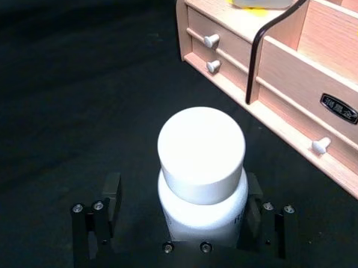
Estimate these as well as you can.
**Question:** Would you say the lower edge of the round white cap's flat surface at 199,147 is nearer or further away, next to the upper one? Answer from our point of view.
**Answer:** Nearer

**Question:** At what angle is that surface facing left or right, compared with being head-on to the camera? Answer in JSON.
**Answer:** {"direction": "left", "degrees": 1}

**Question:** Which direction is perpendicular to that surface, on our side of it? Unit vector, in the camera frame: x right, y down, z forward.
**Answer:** (-0.07, -0.43, -0.90)

